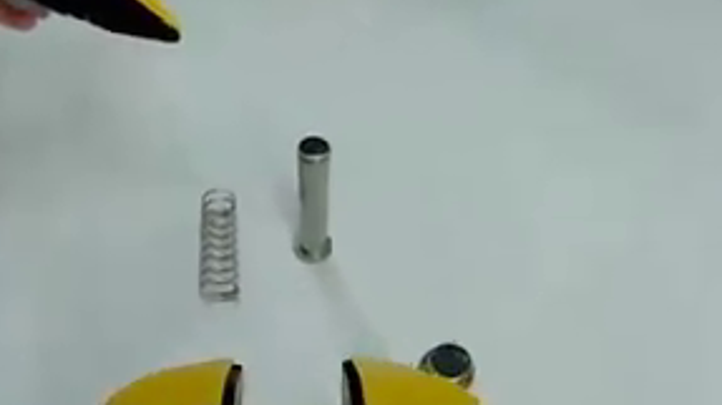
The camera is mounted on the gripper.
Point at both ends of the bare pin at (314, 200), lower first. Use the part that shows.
(312, 262) and (315, 137)
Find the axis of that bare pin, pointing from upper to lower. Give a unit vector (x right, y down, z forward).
[-0.07, 0.69, 0.72]
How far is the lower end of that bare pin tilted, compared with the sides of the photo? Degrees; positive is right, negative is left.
-1
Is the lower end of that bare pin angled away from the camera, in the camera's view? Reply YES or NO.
YES
